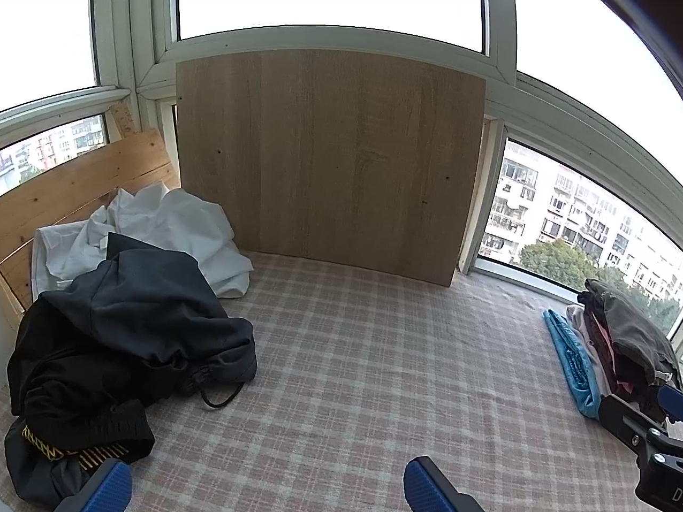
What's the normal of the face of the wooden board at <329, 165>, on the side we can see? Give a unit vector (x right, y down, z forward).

(-0.12, 0.35, -0.93)

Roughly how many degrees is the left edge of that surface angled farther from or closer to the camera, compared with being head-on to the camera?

farther from the camera by 8 deg

